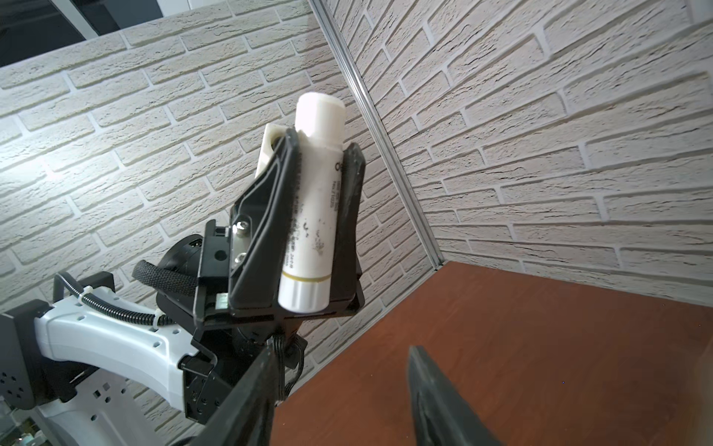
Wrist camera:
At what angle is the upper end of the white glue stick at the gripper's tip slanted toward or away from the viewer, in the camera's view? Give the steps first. Ends: upper (324,93); lower (304,313)
Axis, lower to upper (right, down, forward): x=0.11, y=-0.99, z=-0.10
Result: toward by 4°
